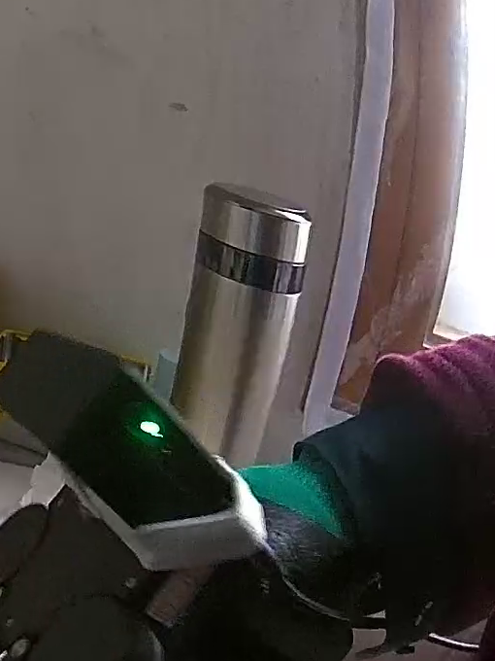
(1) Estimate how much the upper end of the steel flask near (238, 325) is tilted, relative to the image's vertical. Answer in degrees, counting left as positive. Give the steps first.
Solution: Ends: upper (254, 192); lower (212, 457)
Result: -9
